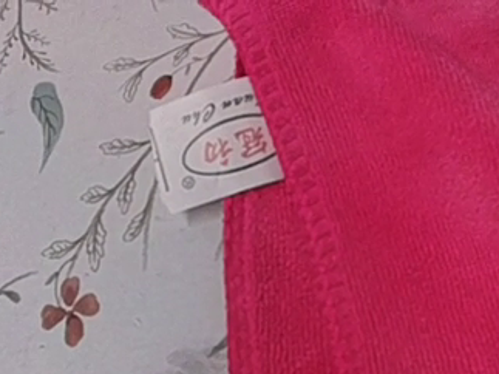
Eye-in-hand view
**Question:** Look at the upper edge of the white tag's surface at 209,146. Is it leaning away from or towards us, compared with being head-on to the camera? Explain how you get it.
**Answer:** Normal (right, down, forward): [-0.25, -0.47, -0.85]
Result: Away

